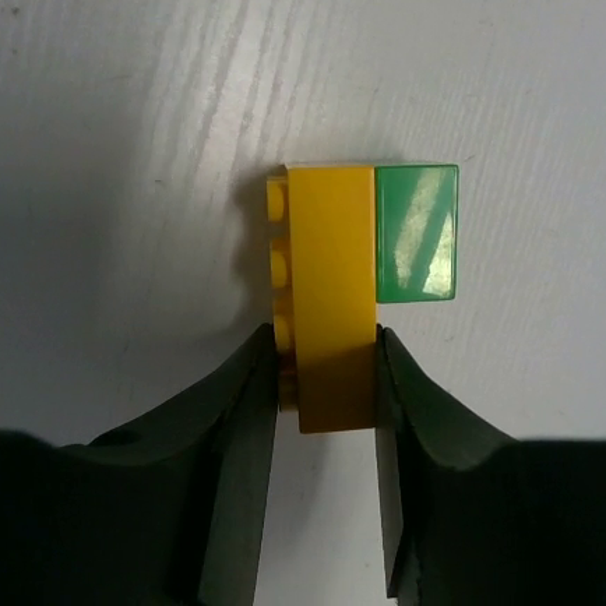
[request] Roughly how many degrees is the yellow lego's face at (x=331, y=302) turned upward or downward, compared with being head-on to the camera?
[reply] 17 degrees downward
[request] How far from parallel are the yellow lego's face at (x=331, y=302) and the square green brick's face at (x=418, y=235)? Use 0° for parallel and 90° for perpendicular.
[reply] 9 degrees
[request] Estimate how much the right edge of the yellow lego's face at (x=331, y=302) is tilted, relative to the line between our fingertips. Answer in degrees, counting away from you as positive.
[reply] 7
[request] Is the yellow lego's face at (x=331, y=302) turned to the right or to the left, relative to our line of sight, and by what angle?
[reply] 5 degrees to the right
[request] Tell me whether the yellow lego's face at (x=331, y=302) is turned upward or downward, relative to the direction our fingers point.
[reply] upward
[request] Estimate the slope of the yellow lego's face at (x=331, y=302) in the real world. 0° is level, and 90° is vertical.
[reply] 15 degrees
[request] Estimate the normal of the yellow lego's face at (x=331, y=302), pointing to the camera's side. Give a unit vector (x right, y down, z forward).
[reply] [0.03, 0.29, -0.96]
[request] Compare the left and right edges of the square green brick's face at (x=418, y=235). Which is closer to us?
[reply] the left edge
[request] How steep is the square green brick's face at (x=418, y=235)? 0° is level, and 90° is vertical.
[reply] 6 degrees
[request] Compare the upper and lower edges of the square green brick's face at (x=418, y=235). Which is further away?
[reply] the lower edge
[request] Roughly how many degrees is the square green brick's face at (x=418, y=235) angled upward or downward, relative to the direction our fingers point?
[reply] 38 degrees upward
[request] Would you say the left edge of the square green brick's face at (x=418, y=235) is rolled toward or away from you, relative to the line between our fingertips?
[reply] toward me
